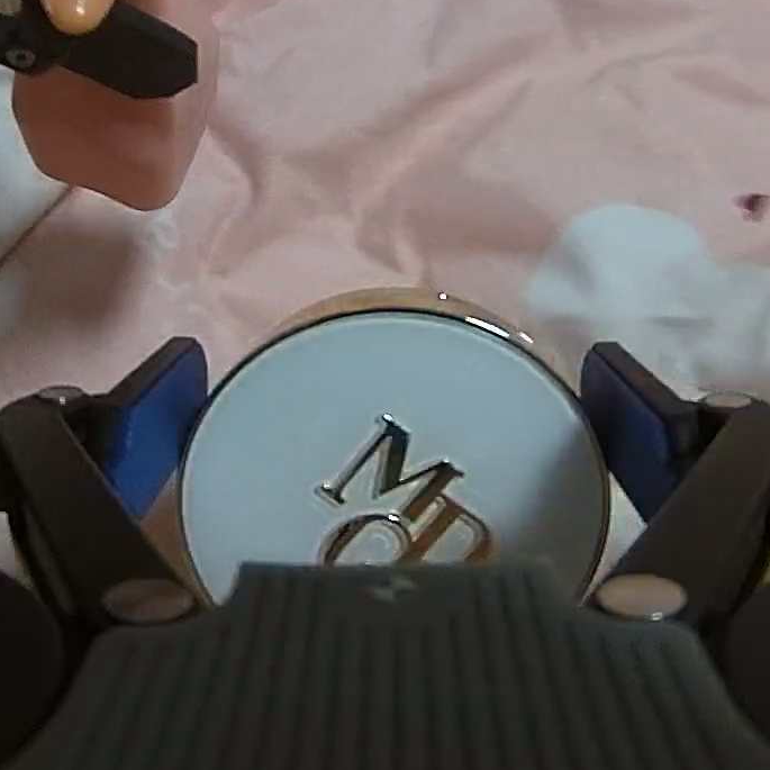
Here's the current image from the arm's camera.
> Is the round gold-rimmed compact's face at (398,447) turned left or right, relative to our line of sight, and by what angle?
0 deg
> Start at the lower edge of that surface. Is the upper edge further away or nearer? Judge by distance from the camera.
nearer
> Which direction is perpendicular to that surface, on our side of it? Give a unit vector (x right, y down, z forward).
(-0.02, 0.14, -0.99)
